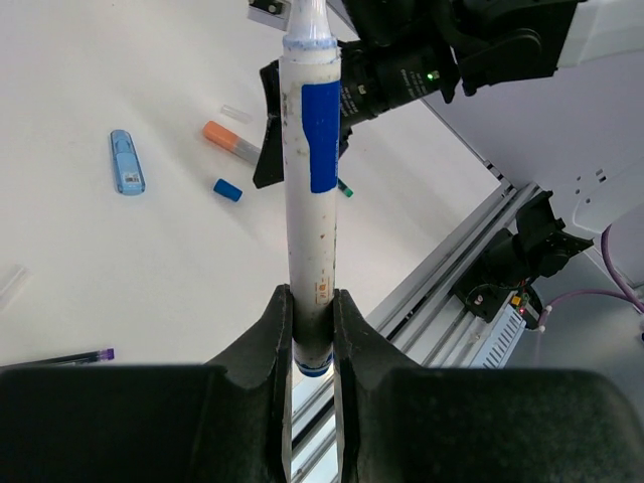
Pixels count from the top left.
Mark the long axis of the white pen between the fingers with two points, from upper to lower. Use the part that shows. (313,0) and (310,376)
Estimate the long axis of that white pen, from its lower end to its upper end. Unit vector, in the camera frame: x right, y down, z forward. (0.02, -0.83, -0.55)
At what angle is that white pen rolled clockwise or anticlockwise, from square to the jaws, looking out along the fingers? clockwise by 1°
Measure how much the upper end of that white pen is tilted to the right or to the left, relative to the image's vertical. right by 1°
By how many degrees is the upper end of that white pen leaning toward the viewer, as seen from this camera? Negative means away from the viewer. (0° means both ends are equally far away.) 34
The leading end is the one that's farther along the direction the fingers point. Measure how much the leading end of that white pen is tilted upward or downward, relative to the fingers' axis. up by 75°
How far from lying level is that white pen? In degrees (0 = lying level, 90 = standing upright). 57°
